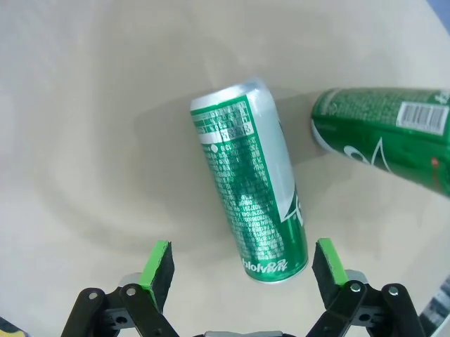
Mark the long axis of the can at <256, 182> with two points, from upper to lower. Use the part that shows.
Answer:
<228, 86> and <283, 279>
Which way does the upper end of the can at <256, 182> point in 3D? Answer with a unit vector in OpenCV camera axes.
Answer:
[-0.30, -0.91, -0.29]
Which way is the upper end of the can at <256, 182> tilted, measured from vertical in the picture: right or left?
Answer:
left
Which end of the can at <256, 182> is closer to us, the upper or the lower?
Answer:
upper
